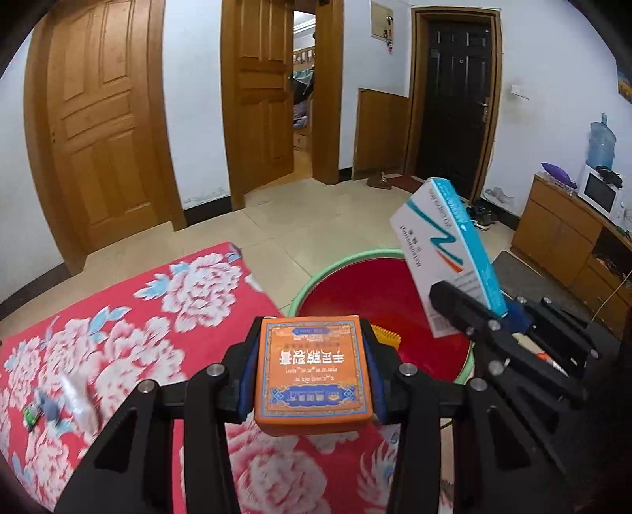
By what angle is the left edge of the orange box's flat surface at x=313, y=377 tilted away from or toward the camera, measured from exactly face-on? 1° toward the camera
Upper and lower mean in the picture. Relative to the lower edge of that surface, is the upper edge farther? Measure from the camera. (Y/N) Y
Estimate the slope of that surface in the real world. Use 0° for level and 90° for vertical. 8°
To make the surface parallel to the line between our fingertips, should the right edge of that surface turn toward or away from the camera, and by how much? 0°
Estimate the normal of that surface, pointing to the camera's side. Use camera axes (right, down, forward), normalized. x=0.03, y=-0.71, z=-0.70
